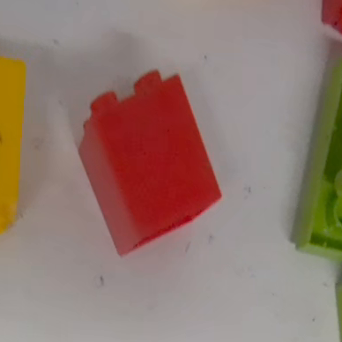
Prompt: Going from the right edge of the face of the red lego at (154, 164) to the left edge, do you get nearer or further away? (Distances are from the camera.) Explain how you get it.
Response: Normal (right, down, forward): x=0.24, y=-0.29, z=-0.93
Result: nearer

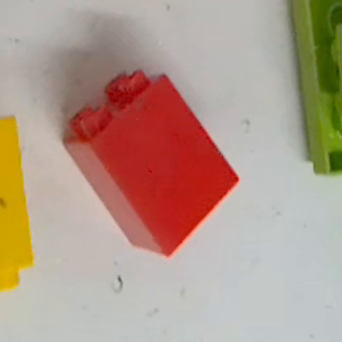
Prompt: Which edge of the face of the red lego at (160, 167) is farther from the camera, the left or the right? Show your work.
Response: Normal (right, down, forward): x=0.36, y=0.00, z=-0.93
Result: right

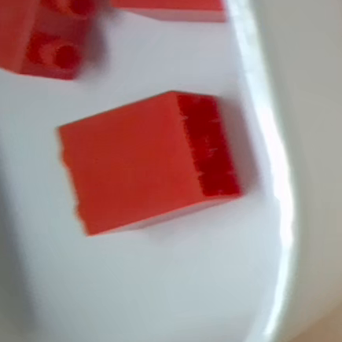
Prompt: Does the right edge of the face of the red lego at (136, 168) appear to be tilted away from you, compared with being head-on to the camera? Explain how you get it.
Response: Normal (right, down, forward): x=-0.67, y=0.04, z=-0.74
Result: no

